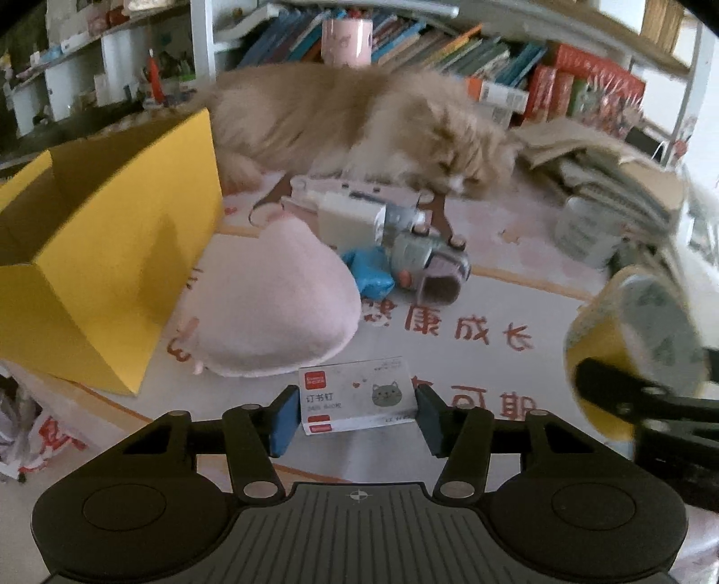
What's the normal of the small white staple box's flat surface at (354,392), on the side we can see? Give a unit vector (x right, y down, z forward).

[-0.01, -0.77, -0.63]

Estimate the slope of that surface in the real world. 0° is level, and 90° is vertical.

7 deg

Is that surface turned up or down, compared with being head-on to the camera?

Up

